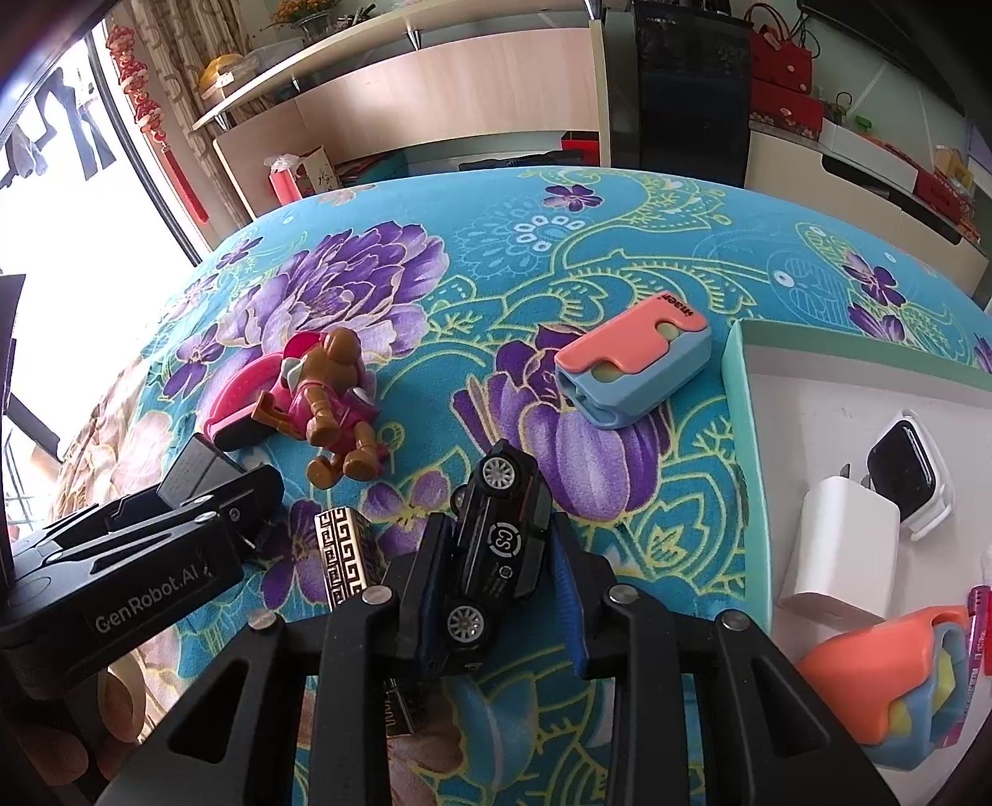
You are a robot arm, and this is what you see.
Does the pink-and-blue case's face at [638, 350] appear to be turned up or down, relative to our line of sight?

Up

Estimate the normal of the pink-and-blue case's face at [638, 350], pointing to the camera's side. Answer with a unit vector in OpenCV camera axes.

(-0.14, -0.50, -0.86)

